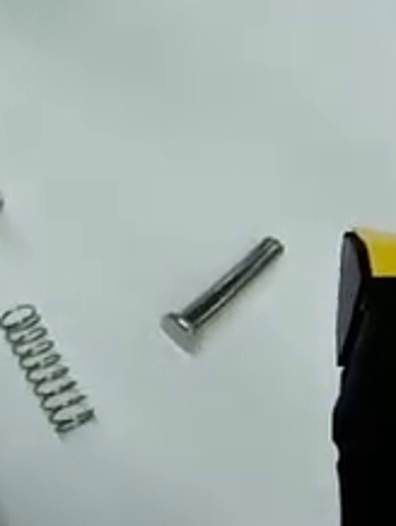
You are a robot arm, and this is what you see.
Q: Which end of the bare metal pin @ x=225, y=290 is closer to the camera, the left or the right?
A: left
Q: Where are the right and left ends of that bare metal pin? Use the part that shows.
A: x=276, y=240 and x=171, y=337
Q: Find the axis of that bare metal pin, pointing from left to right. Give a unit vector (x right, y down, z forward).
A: x=0.68, y=-0.60, z=0.42
